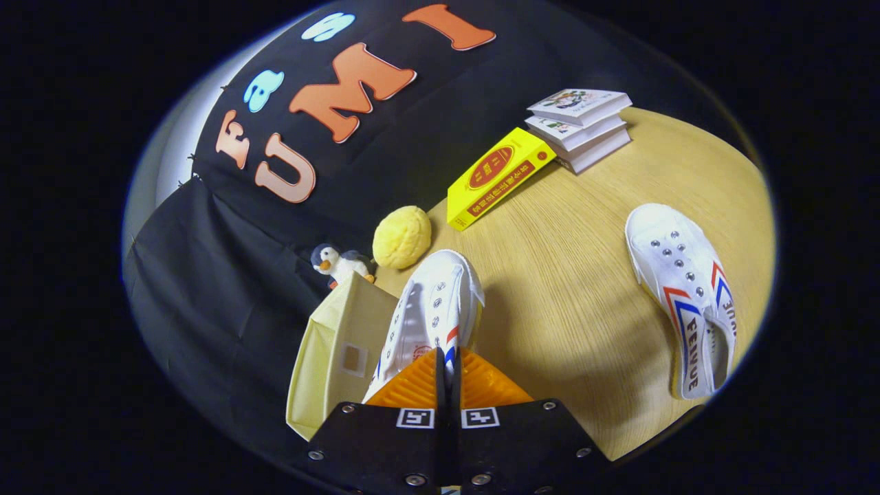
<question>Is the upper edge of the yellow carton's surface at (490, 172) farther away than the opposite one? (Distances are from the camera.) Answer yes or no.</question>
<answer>yes</answer>
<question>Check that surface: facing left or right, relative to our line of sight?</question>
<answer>left</answer>
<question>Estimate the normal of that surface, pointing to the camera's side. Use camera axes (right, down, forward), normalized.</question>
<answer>x=-0.79, y=-0.45, z=-0.41</answer>
